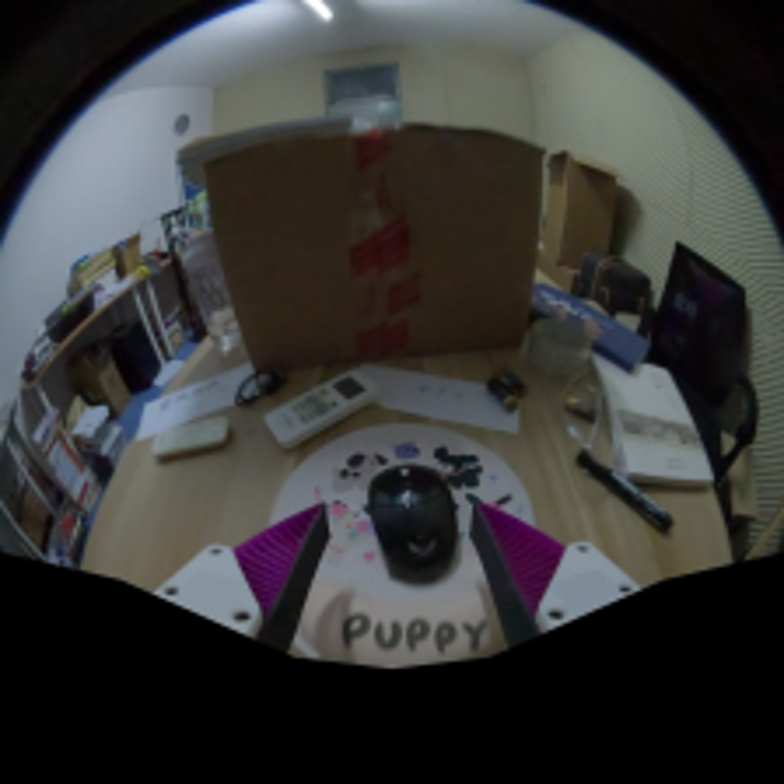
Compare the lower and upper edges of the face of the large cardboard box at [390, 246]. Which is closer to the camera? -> the upper edge
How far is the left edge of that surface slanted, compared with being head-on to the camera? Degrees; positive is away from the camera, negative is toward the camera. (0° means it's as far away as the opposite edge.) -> -7
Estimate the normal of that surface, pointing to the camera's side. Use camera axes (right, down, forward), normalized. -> x=0.12, y=0.64, z=-0.76
